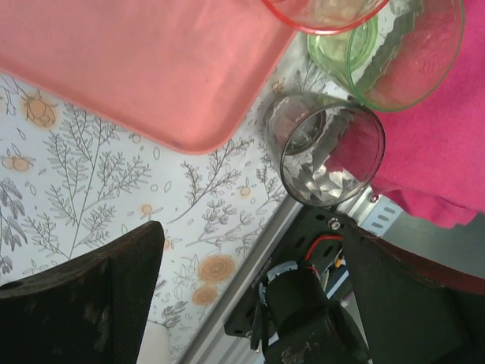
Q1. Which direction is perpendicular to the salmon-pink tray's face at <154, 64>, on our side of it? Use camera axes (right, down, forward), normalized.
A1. (0.22, 0.47, -0.85)

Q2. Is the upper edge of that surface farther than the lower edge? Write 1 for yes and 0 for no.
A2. 0

